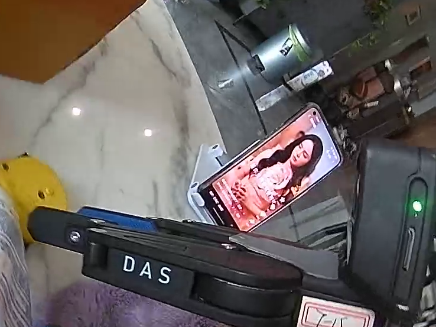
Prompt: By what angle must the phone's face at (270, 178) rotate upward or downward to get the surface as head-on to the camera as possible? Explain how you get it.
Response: Normal (right, down, forward): (-0.07, 0.11, -0.99)
Result: Turn it up by 8°

